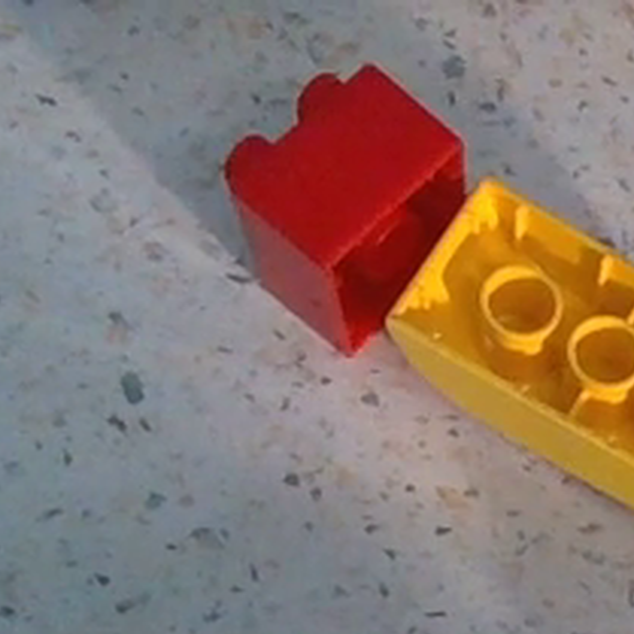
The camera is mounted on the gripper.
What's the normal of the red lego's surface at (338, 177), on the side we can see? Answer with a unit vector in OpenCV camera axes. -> (-0.16, -0.44, -0.88)
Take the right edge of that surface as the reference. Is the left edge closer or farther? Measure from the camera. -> Farther.
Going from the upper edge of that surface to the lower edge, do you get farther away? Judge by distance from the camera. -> No.
